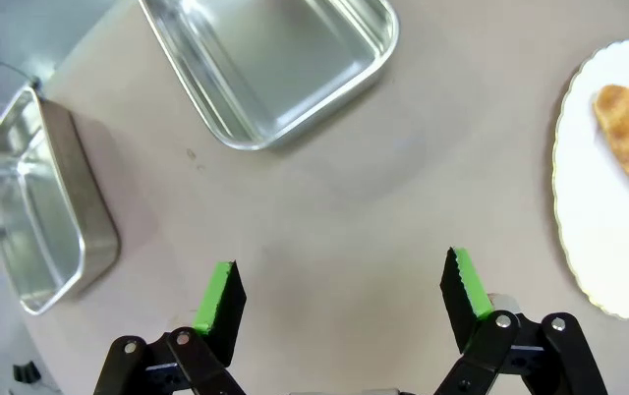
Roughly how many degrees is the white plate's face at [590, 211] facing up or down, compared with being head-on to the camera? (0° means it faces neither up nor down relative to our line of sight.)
0°
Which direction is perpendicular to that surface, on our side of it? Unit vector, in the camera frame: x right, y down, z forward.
[-0.07, -0.03, -1.00]
